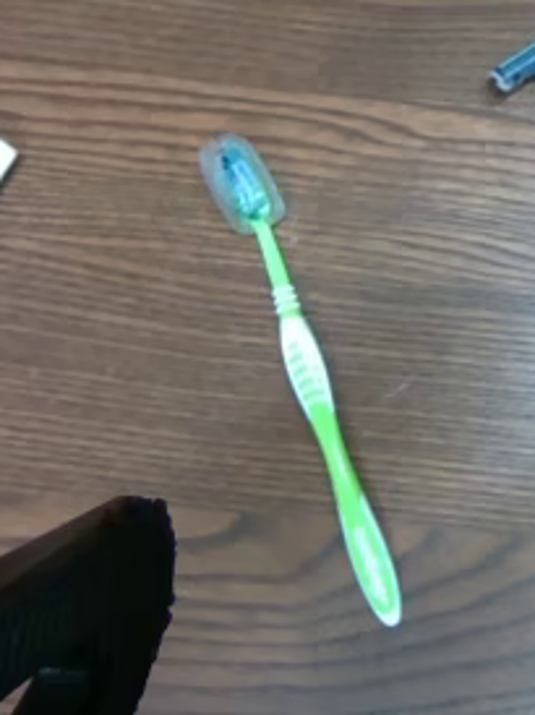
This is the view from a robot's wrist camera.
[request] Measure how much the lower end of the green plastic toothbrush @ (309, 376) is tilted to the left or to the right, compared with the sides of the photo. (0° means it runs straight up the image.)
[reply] Right by 18 deg
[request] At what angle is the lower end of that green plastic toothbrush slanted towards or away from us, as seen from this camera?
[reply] Towards by 3 deg
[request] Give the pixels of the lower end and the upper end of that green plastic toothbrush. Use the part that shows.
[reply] (392, 626) and (230, 132)
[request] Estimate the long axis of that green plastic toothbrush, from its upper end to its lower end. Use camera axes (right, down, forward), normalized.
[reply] [0.31, 0.95, -0.09]
